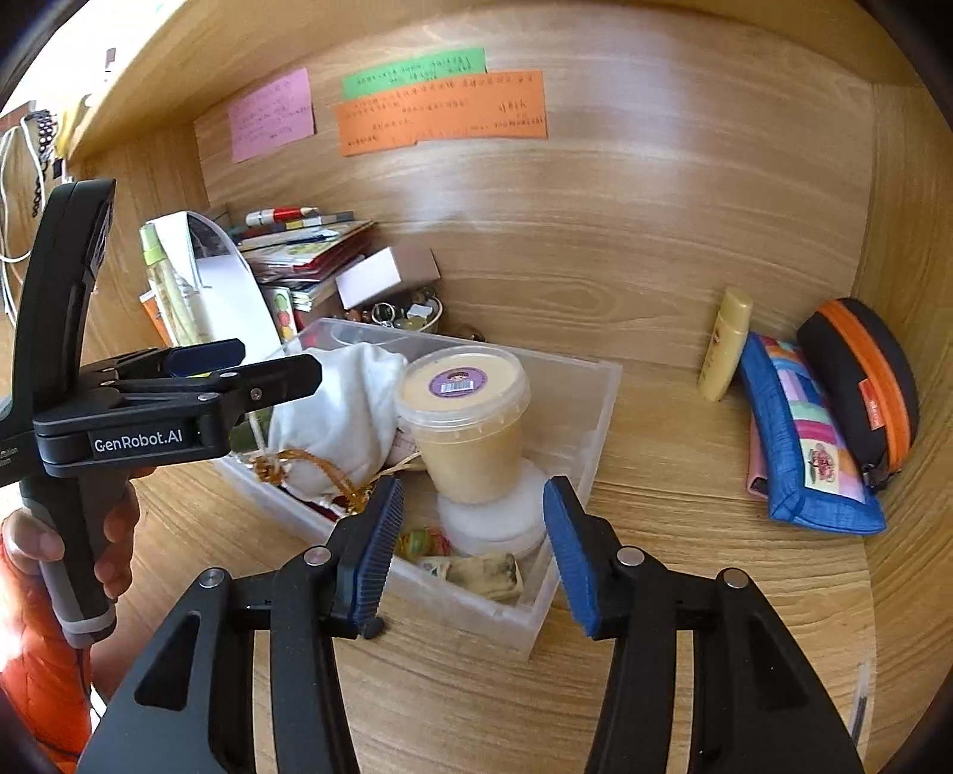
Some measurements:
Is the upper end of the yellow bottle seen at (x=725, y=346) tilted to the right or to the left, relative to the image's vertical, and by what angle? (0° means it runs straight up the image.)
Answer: 16° right
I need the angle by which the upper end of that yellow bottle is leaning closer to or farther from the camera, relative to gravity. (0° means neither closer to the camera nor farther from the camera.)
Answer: 0°
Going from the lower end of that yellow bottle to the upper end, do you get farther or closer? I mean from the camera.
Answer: closer
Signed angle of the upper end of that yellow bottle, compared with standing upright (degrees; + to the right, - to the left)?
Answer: -2
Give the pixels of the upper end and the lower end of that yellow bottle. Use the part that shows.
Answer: (x=739, y=290) and (x=708, y=401)
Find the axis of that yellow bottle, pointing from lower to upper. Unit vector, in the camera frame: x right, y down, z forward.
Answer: (-0.09, -0.79, -0.60)
